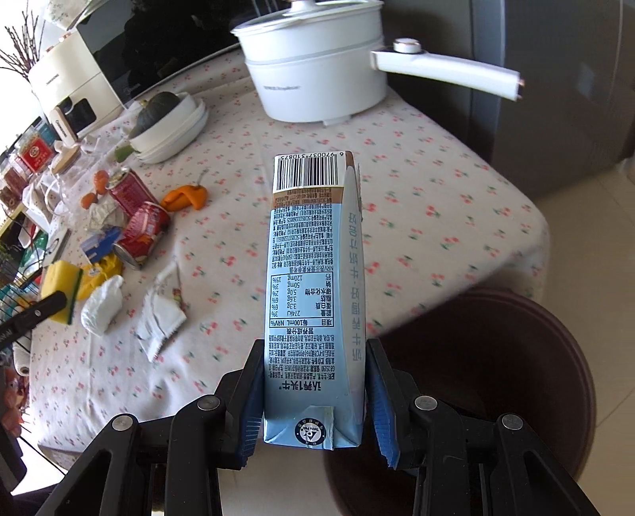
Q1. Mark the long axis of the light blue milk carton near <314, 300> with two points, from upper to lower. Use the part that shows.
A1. <313, 151> and <315, 449>

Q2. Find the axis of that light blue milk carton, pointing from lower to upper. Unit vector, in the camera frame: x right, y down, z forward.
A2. [-0.01, -0.97, 0.26]

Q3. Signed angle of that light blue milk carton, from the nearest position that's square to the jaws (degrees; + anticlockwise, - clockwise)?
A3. 1

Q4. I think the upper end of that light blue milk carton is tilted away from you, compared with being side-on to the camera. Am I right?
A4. yep

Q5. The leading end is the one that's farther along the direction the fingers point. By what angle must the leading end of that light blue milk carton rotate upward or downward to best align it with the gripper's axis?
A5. turn it down by 62 degrees

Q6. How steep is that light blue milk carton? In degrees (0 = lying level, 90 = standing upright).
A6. 17 degrees

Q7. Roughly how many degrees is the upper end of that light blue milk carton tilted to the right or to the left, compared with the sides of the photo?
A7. 0 degrees

